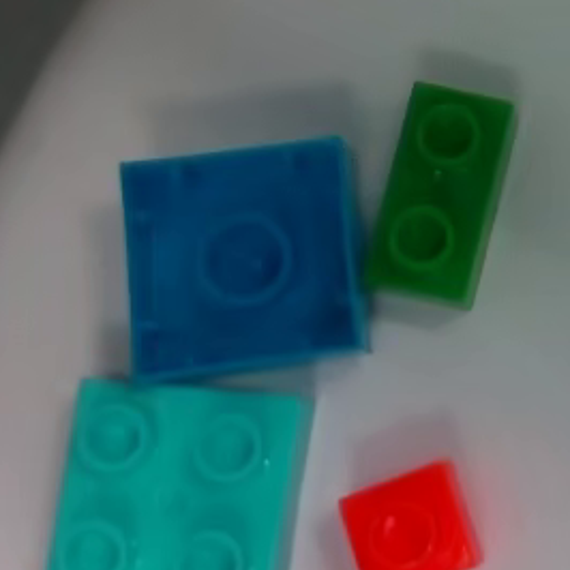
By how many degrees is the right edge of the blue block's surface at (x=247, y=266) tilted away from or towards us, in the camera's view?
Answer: 17 degrees towards.
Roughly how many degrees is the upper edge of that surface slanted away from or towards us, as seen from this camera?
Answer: 8 degrees away.
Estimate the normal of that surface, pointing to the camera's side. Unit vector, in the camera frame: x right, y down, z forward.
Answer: (-0.27, -0.11, -0.96)
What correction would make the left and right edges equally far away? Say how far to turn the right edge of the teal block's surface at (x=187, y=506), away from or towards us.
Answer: Turn it 20 degrees away from us.
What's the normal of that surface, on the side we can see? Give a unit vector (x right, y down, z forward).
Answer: (-0.28, -0.14, -0.95)
